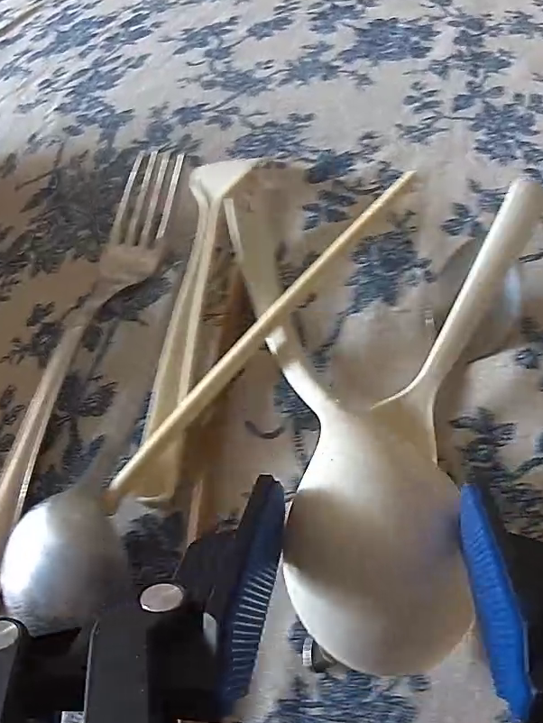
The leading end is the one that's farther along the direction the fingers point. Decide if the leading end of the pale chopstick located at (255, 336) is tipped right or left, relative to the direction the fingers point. Right.
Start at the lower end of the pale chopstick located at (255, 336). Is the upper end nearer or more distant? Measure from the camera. More distant.
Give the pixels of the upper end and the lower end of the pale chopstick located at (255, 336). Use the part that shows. (415, 173) and (104, 506)
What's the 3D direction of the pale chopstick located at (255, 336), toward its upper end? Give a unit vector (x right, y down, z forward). [0.62, -0.70, 0.36]
